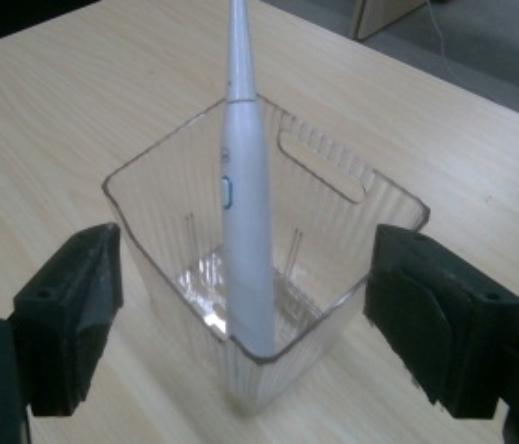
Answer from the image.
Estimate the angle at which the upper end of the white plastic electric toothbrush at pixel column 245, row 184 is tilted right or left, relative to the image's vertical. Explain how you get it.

Ends: upper column 237, row 0; lower column 252, row 356
Result: 2° left.

